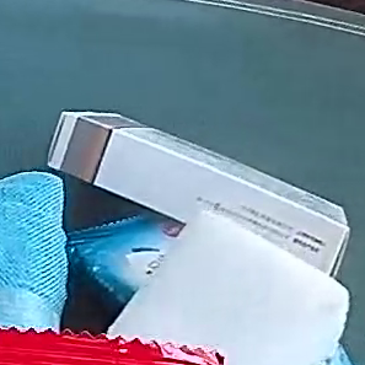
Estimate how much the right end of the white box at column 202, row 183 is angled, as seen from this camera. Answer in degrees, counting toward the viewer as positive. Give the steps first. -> Ends: right column 348, row 239; left column 54, row 133
Axis, left to right (right, down, forward): [0.94, 0.33, -0.12]
Result: 5
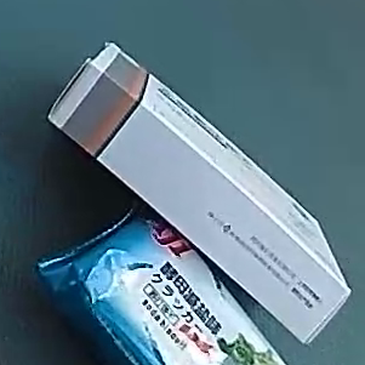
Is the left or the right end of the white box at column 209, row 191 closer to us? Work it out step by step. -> Ends: right column 334, row 314; left column 76, row 73
Axis, left to right (right, down, forward): [0.75, 0.65, 0.13]
Result: the left end
